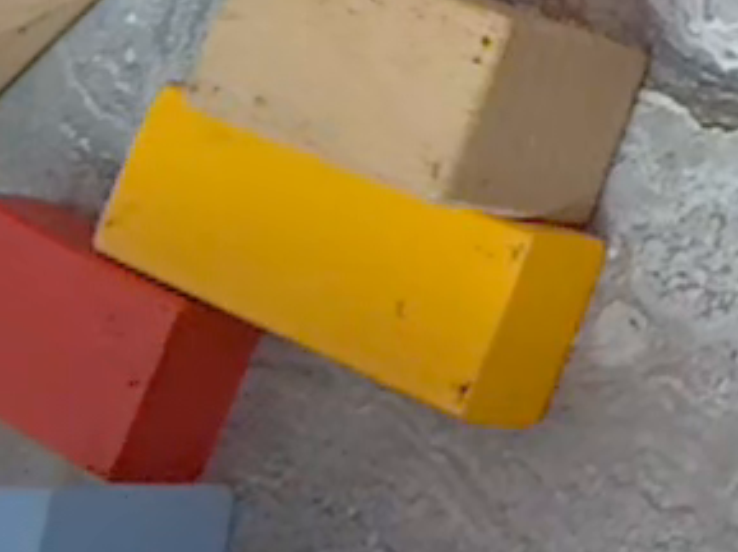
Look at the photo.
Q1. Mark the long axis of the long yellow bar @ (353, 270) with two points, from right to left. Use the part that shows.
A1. (575, 356) and (104, 174)

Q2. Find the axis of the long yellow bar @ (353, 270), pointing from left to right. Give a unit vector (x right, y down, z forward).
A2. [0.61, 0.29, -0.74]

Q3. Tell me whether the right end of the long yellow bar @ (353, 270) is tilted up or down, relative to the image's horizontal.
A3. Down

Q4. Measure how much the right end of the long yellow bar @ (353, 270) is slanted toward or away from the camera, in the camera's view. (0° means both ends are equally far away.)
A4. Toward the camera by 49 deg

